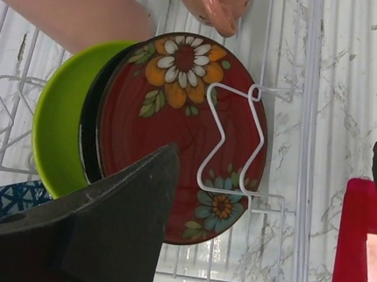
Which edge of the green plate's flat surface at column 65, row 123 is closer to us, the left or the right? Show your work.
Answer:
Normal (right, down, forward): (0.64, -0.01, -0.77)
Result: Left
